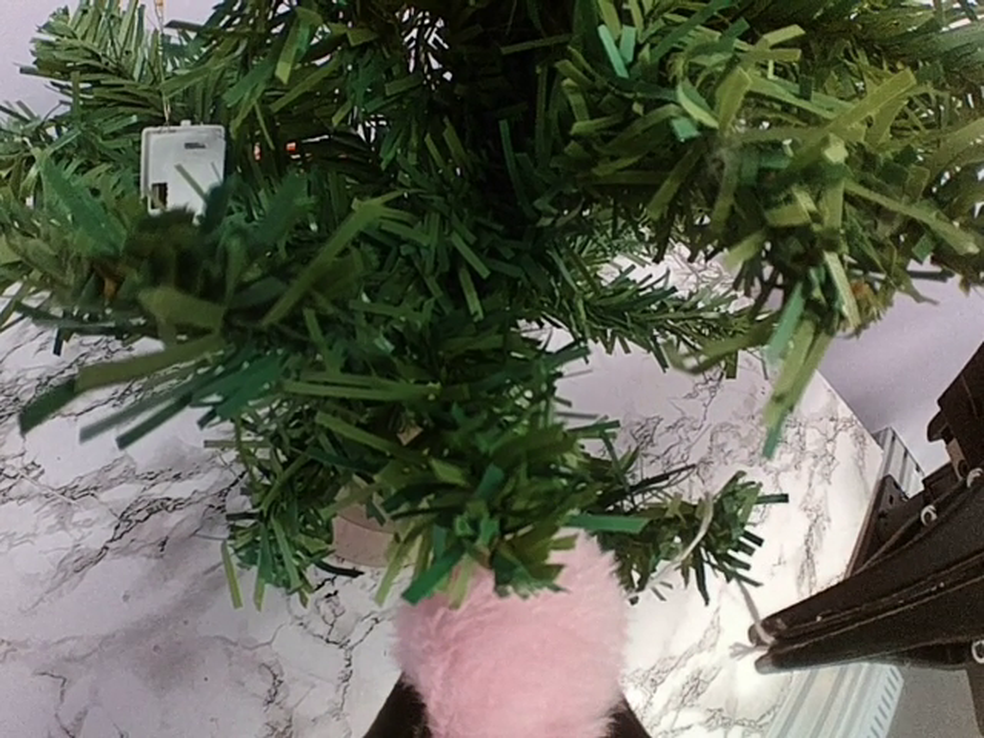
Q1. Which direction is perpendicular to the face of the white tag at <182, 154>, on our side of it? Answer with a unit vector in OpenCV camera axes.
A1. (0.44, 0.28, -0.85)

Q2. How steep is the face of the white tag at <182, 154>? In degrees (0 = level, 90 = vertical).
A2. 53 deg

